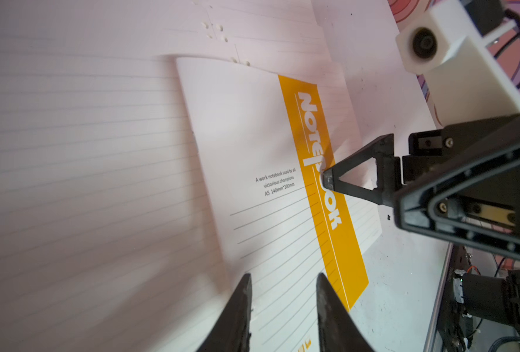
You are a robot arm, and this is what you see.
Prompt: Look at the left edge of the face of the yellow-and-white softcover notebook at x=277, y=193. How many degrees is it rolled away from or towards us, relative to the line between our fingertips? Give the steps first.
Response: Normal (right, down, forward): [0.54, -0.14, -0.83]
Line between the fingertips: [0.99, 0.00, -0.12]
Result: 39° towards us

